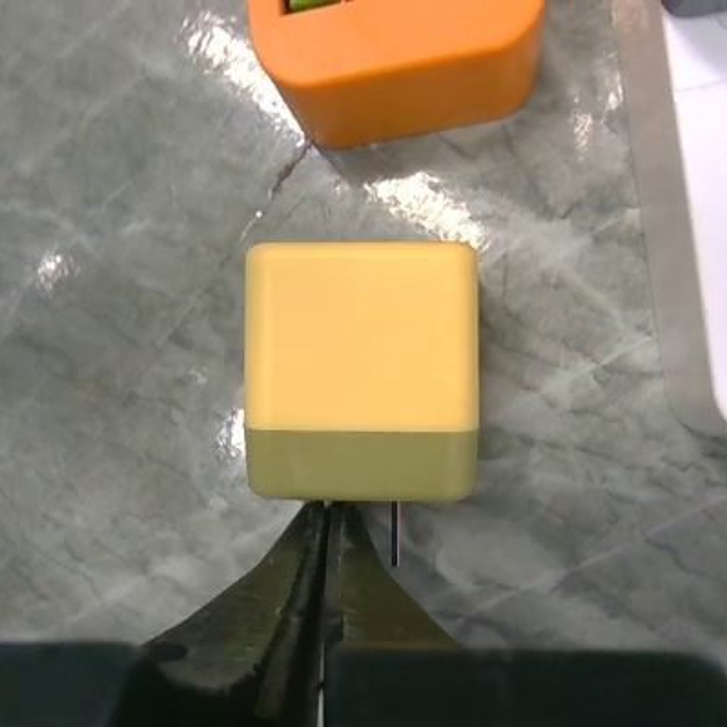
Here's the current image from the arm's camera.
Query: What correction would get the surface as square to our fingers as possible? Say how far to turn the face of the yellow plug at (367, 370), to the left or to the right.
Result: turn it 5 degrees to the right
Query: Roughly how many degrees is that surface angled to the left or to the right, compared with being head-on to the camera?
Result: 3 degrees to the left
